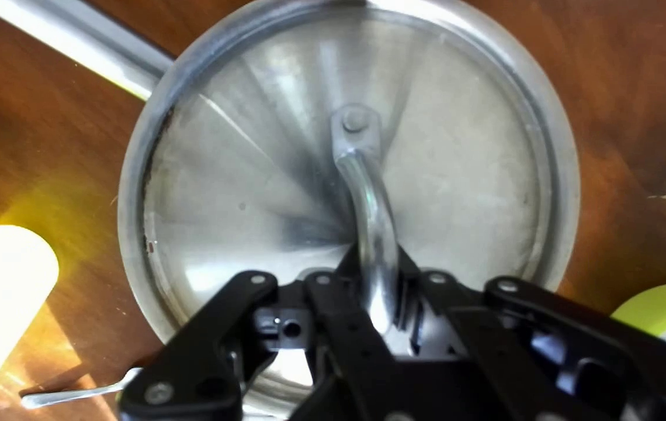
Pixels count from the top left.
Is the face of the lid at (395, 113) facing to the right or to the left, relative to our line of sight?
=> to the right
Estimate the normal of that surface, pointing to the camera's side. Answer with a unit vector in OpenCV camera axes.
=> [0.11, 0.26, -0.96]
